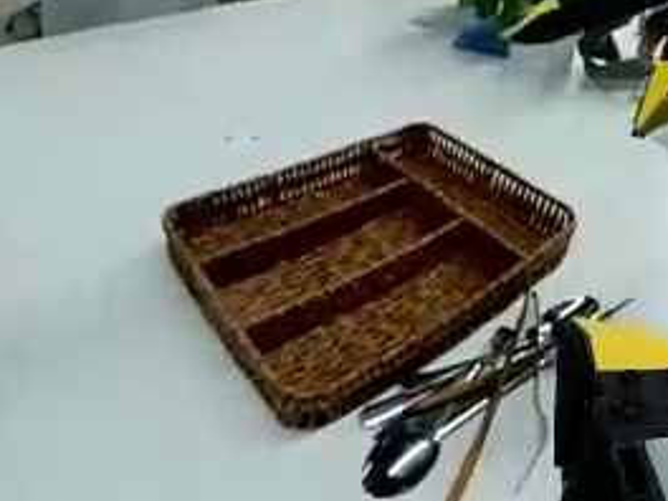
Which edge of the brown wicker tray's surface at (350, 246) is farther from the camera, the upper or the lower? Upper.
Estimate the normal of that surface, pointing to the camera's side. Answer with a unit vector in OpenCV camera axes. [0.05, -0.71, -0.70]
